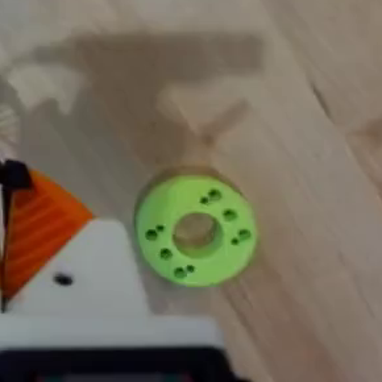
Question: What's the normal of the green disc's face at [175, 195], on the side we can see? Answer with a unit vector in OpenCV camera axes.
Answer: x=0.19, y=0.26, z=-0.95

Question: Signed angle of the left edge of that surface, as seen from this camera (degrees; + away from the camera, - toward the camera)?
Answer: -10

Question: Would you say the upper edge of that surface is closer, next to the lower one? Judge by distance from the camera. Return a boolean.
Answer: true

